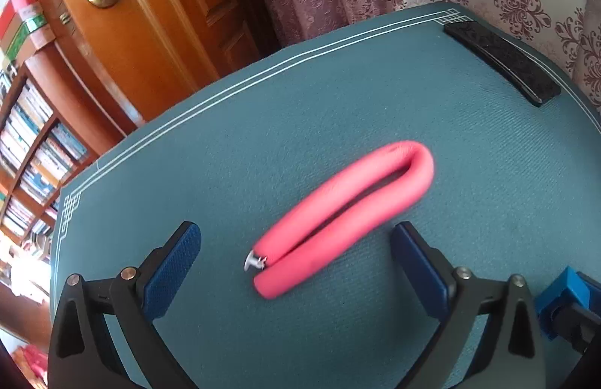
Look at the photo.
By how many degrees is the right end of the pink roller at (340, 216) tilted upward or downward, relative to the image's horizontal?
Upward by 37°.

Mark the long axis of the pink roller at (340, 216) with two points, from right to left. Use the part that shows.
(424, 145) and (248, 278)

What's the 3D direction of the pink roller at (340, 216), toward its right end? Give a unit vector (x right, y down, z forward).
x=0.81, y=-0.58, z=0.03

